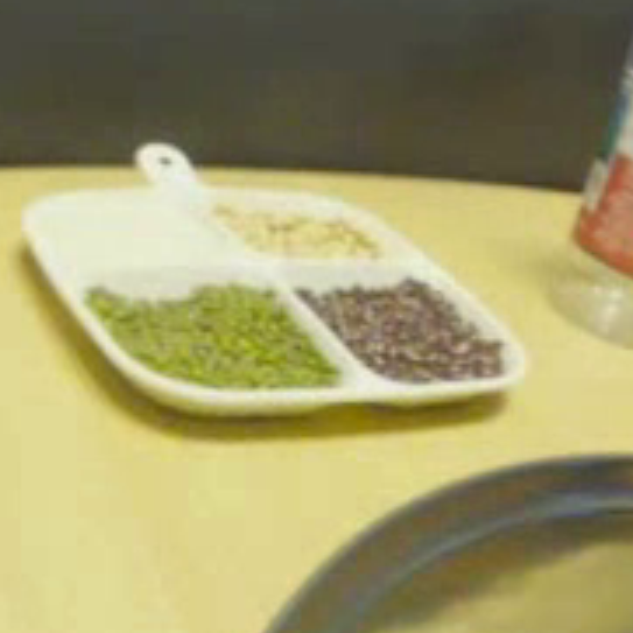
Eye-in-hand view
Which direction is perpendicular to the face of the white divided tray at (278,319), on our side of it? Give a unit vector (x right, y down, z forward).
x=0.25, y=-0.85, z=-0.47
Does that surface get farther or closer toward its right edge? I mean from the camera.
farther
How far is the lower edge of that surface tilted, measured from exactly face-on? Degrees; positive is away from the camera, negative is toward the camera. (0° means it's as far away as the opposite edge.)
-60
